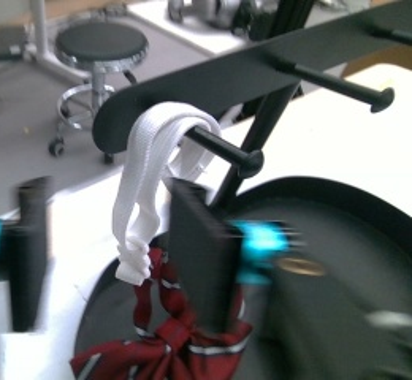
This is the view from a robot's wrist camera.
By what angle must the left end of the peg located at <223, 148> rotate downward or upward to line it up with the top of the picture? Turn it 29 degrees down
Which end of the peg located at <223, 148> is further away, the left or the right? Left
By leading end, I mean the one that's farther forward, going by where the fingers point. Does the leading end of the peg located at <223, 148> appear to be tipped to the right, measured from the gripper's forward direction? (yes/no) No
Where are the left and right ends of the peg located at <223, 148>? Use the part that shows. <188, 129> and <260, 169>
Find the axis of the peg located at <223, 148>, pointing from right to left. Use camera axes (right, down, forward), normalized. [-0.80, -0.55, 0.25]
